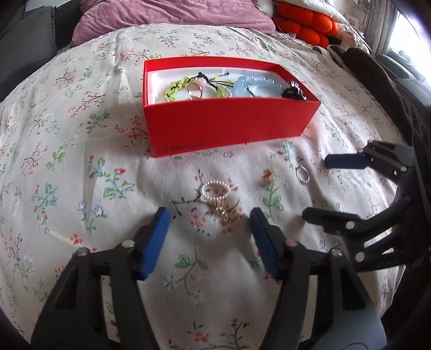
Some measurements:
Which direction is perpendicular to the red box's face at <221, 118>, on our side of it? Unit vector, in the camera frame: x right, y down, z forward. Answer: (0.30, 0.82, -0.48)
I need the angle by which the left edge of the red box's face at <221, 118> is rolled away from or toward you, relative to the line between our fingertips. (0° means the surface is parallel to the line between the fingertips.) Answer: toward by 16°
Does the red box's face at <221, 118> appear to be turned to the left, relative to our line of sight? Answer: no
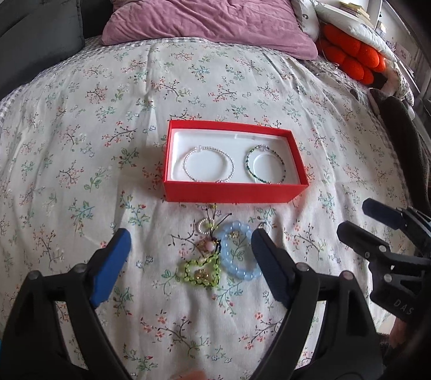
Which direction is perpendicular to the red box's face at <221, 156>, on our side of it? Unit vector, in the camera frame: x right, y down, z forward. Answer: (0.20, -0.35, -0.91)
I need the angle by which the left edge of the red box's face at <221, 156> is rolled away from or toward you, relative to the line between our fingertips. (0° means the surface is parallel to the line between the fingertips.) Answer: toward by 3°
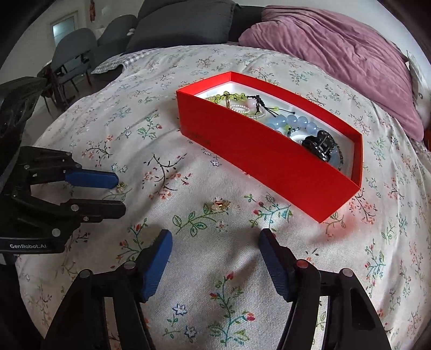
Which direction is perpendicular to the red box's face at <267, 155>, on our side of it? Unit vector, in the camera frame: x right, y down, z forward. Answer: (-0.65, 0.57, -0.51)
